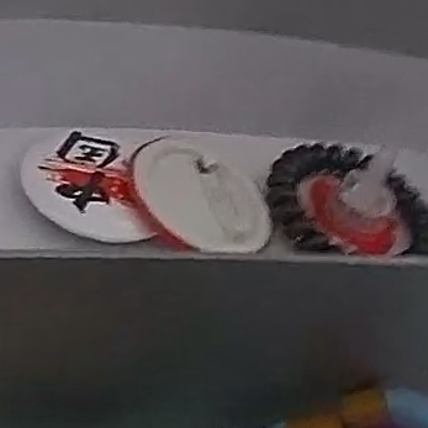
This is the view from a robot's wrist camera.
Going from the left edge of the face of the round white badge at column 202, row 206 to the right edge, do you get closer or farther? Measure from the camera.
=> Farther
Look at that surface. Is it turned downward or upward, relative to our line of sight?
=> Upward
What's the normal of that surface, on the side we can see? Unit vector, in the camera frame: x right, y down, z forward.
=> x=0.41, y=-0.62, z=-0.67
